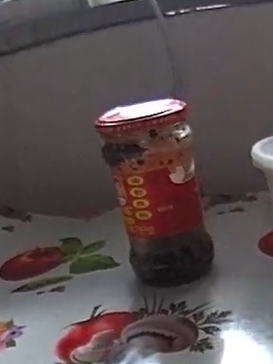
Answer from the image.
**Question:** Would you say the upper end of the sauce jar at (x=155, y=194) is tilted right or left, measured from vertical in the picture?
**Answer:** left

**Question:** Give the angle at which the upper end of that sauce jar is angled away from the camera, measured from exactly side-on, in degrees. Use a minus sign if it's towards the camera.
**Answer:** -18

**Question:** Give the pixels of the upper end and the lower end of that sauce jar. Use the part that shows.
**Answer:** (x=142, y=102) and (x=168, y=286)

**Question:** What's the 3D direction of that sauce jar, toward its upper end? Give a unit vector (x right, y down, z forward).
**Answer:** [-0.15, -0.95, -0.28]

